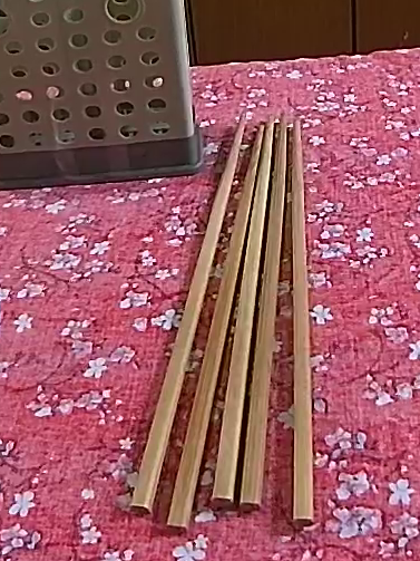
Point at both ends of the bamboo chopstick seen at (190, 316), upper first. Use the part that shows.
(242, 119) and (140, 511)
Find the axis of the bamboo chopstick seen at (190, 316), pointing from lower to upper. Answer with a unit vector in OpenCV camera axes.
[0.17, -0.69, 0.70]
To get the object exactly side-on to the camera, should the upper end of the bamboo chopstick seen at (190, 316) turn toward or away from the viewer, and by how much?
Turn it 46 degrees toward the viewer
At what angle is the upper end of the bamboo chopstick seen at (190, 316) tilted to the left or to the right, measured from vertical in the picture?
15 degrees right
